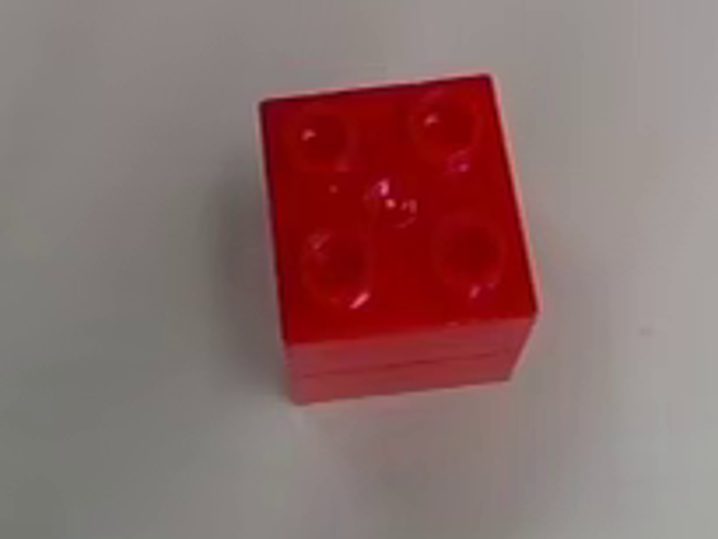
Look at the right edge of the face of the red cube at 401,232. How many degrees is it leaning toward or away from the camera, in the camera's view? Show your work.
Normal (right, down, forward): x=-0.01, y=-0.27, z=-0.96
Result: 1° away from the camera
